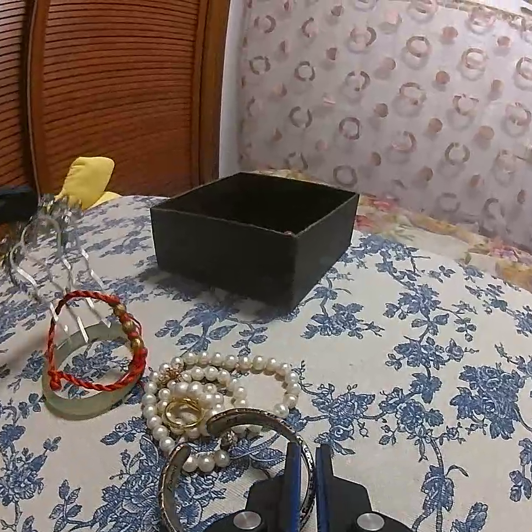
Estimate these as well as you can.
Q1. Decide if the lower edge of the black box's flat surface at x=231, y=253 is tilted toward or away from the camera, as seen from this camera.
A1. Away.

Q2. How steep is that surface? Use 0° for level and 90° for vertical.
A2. 89°.

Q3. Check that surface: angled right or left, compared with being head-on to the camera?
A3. Left.

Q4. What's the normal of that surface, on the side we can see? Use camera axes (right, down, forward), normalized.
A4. (-0.50, 0.43, -0.75)

